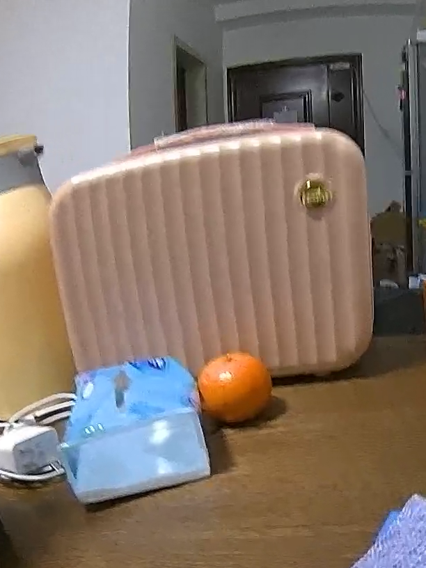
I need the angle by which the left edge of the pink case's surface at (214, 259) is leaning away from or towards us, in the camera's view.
Away by 11°.

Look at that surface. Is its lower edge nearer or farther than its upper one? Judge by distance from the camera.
Farther.

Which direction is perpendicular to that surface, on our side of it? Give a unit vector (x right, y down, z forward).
(-0.19, 0.19, -0.96)

